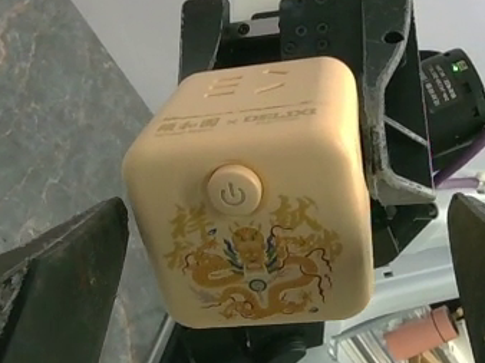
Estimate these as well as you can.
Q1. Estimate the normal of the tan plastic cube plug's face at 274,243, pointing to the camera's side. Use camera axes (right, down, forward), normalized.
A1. x=-0.13, y=0.47, z=-0.87

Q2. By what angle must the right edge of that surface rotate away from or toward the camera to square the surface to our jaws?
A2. turn it 3 degrees away from the camera

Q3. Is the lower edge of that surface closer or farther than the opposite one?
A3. farther

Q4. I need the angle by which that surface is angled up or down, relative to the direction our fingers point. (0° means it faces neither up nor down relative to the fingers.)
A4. 26 degrees up

